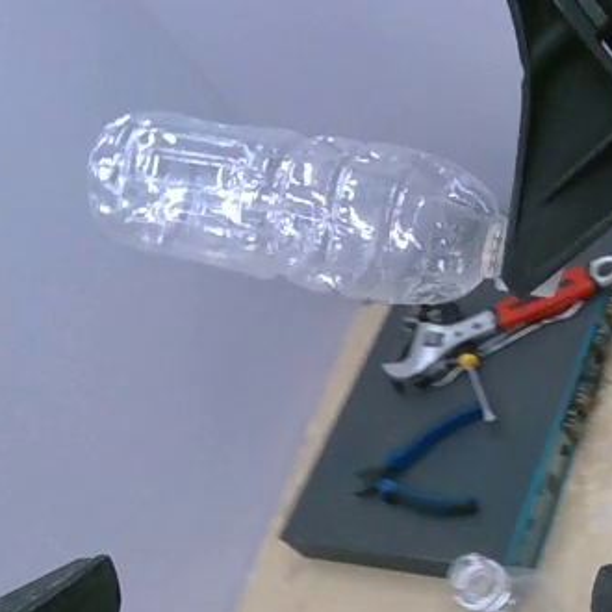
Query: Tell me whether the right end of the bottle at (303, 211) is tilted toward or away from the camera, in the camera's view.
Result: toward the camera
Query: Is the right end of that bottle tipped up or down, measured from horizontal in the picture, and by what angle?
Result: down by 12°
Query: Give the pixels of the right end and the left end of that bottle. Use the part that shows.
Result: (502, 255) and (88, 164)
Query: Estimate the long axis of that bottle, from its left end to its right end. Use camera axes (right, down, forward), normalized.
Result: x=0.90, y=0.22, z=-0.38
